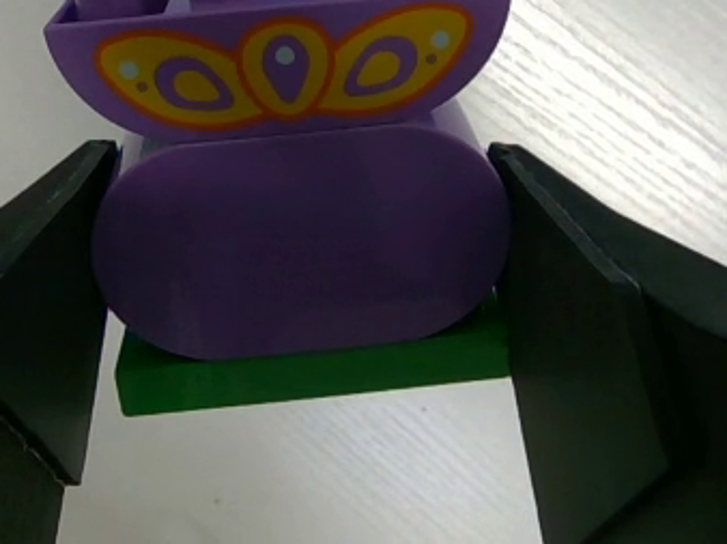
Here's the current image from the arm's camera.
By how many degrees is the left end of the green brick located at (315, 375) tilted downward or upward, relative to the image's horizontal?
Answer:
down by 6°
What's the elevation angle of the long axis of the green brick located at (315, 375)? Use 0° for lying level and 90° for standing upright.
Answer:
5°
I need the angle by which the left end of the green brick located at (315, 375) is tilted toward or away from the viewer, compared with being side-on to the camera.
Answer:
away by 4°
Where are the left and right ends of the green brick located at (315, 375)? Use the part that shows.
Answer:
(117, 395) and (509, 354)
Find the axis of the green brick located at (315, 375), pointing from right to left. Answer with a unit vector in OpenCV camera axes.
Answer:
x=-0.99, y=0.11, z=0.00
